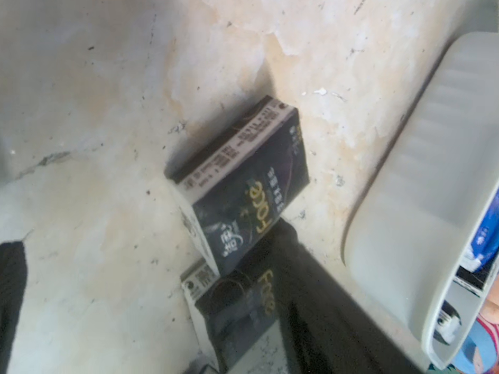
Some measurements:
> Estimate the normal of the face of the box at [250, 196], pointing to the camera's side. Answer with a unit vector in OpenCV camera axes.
x=0.69, y=0.44, z=-0.57
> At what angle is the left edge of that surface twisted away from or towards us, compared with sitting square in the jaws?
31° towards
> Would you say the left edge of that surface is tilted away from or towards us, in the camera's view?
towards
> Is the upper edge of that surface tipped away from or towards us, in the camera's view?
towards
